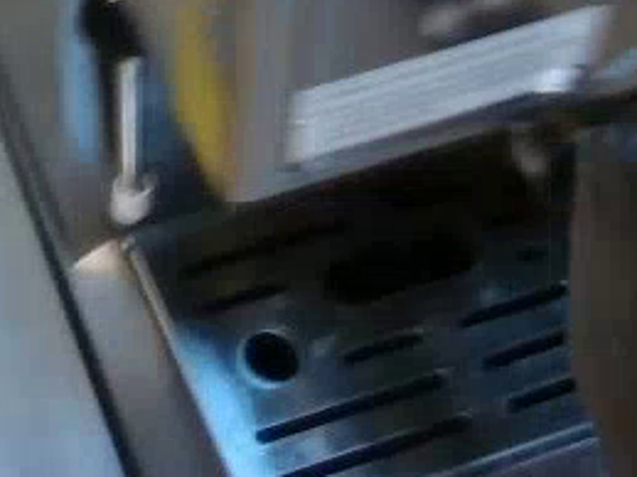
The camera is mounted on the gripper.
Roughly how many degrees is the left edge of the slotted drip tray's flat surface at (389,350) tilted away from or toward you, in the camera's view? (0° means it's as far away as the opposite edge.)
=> Toward by 8 degrees.
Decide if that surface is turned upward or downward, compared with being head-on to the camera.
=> Up.
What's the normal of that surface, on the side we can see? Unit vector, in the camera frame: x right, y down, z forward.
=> x=0.09, y=-0.56, z=-0.82
